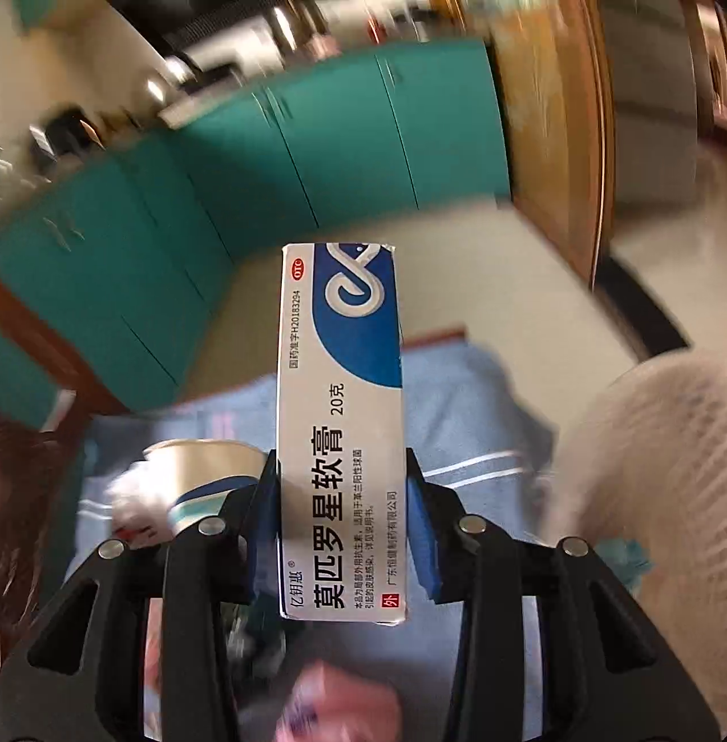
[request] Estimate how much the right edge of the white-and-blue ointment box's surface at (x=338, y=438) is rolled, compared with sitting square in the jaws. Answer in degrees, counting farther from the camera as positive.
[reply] -1
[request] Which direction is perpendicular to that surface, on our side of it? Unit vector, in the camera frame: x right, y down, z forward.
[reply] [0.03, -0.26, -0.97]
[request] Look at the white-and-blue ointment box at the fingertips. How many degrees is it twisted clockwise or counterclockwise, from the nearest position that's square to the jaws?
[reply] 0°
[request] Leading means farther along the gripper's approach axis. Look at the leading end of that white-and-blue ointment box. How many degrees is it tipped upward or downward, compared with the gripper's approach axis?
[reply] Upward by 61°
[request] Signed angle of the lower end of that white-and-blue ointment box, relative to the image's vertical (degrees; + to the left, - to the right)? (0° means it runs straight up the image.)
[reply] 0
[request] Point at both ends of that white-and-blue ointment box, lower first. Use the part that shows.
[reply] (x=342, y=628) and (x=341, y=241)
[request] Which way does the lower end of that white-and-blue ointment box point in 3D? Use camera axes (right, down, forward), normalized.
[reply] [0.02, 0.97, -0.25]
